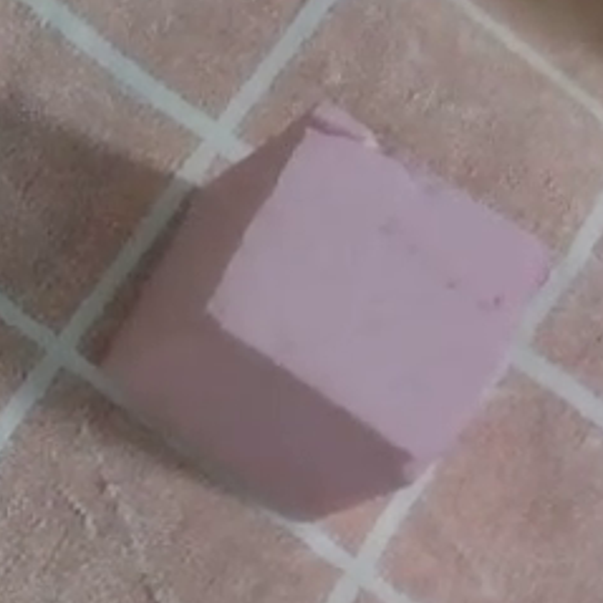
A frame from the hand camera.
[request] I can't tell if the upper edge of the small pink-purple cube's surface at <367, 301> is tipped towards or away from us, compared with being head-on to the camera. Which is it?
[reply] away
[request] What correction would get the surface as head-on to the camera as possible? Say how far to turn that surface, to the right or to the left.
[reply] turn it 29° left
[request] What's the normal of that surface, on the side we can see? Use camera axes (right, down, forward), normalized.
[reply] x=0.45, y=-0.27, z=-0.85
